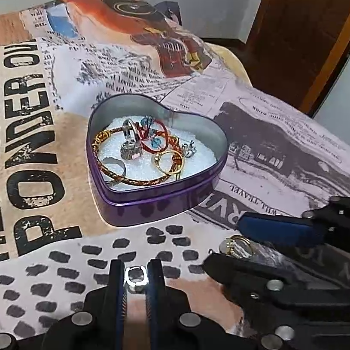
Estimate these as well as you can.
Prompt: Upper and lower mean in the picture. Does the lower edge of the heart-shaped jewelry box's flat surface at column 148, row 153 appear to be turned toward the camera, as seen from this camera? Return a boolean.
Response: True

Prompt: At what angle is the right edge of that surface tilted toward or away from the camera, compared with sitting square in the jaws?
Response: Away by 2 degrees

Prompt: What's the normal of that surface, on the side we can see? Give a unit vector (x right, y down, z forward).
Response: (0.15, -0.67, -0.73)

